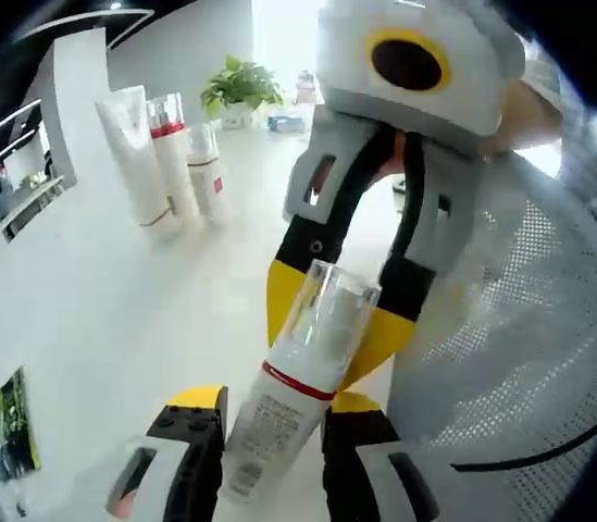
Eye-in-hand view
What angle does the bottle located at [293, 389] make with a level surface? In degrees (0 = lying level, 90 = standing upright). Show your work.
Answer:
Ends: upper [346, 270]; lower [228, 498]
Axis, lower to upper (right, down, forward): (0.38, -0.92, 0.10)
Up: (0.03, -0.74, -0.67)
Result: 39°.
